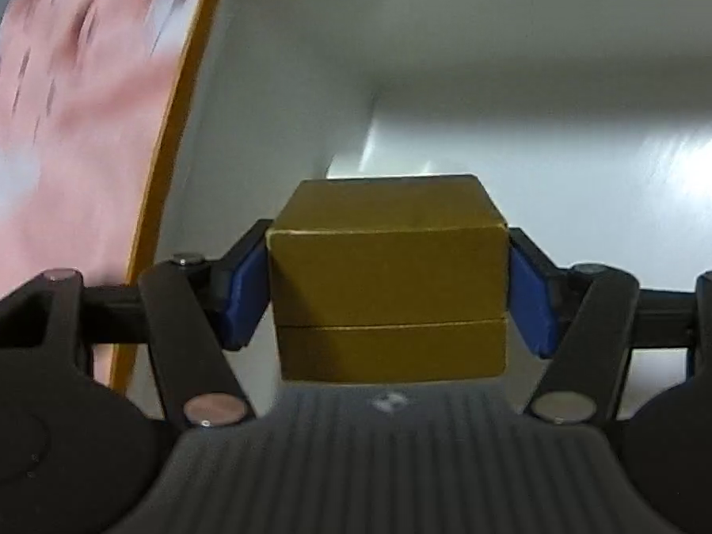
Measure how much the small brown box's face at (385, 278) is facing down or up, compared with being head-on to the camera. 24° down.
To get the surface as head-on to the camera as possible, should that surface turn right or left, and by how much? Turn it 2° right.
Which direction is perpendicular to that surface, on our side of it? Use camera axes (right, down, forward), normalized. [-0.07, 0.39, -0.92]
